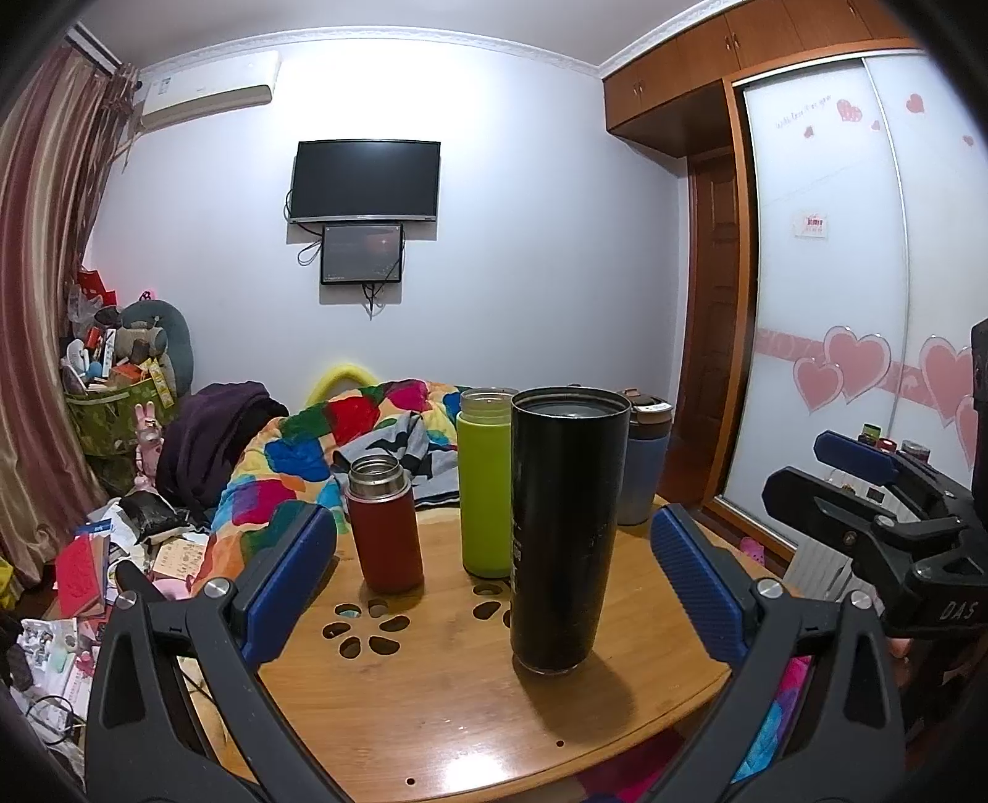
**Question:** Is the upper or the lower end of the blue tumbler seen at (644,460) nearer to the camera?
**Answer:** upper

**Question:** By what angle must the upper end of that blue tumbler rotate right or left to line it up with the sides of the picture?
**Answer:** turn it left by 11 degrees

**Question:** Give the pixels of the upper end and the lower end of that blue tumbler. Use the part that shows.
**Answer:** (656,393) and (629,527)

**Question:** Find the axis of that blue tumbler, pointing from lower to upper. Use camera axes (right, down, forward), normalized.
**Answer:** x=0.03, y=-0.95, z=-0.31

